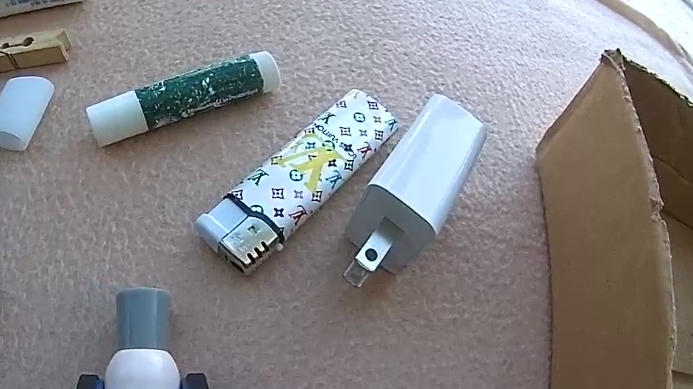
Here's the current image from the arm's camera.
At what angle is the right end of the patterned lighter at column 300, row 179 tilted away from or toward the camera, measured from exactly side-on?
29° away
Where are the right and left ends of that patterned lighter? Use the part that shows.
column 379, row 100 and column 219, row 256
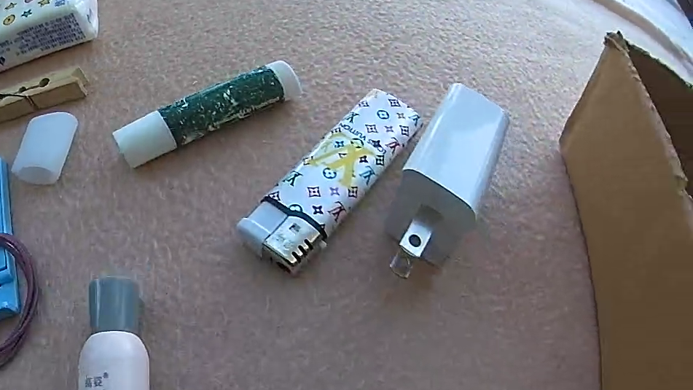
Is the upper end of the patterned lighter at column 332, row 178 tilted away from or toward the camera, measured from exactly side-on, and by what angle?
33° away
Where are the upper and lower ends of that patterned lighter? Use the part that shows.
column 402, row 99 and column 260, row 258
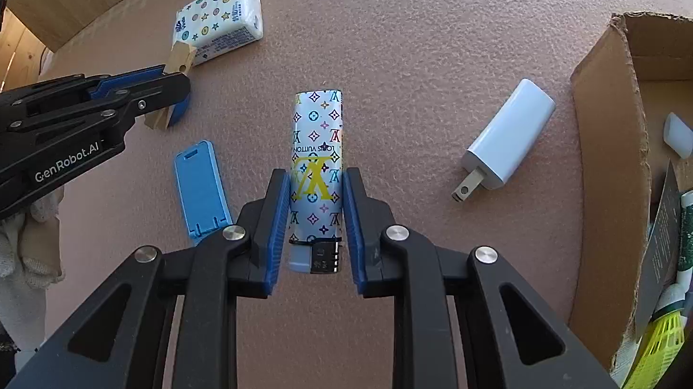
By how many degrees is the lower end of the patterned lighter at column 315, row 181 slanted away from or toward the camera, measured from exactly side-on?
6° toward
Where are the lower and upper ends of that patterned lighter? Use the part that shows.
column 317, row 273 and column 313, row 89
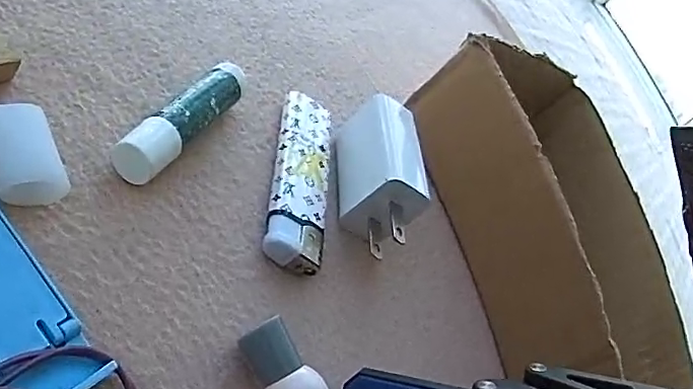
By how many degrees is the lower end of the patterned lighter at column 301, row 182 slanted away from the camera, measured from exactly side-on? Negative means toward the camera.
-44
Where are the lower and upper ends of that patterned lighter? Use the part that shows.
column 293, row 273 and column 305, row 91
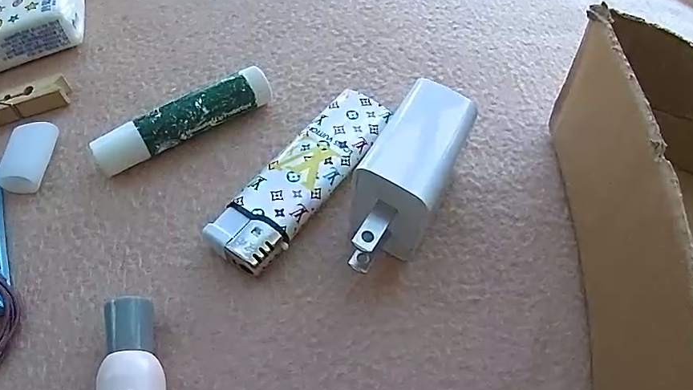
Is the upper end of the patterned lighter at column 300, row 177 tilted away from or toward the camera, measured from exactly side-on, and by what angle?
28° away
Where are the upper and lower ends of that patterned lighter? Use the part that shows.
column 374, row 95 and column 226, row 259
